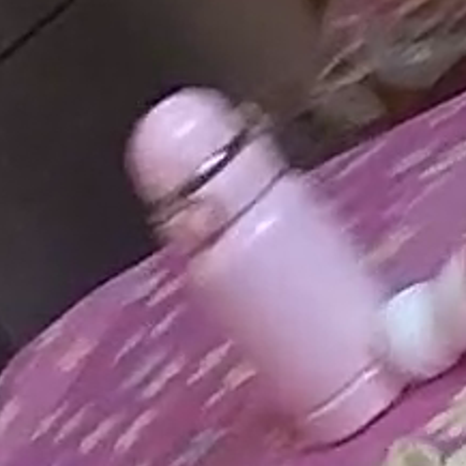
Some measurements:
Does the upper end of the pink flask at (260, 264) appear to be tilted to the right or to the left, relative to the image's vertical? To the left.
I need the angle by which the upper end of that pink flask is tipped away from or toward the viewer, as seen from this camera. 8° toward the viewer.
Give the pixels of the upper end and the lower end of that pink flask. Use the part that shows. (162, 99) and (366, 425)
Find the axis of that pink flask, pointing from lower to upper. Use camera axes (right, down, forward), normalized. (-0.56, -0.82, -0.10)
